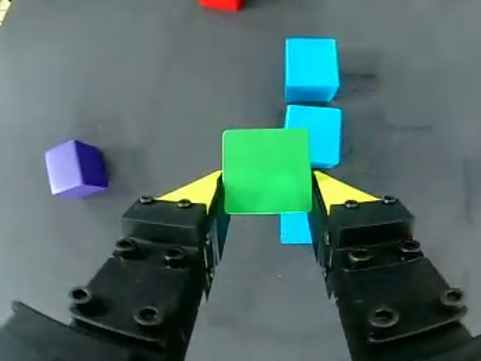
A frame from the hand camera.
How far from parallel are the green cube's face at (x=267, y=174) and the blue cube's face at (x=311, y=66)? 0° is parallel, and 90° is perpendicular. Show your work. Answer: Normal (right, down, forward): [-0.12, -0.03, -0.99]
Other normal: [-0.14, -0.04, -0.99]
Result: 1 degree.
